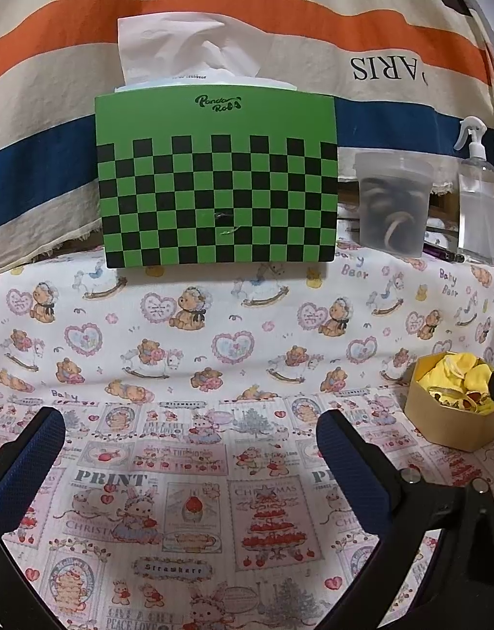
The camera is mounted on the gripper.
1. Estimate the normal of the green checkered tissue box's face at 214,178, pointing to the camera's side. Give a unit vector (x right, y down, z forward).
(0.18, 0.41, -0.90)
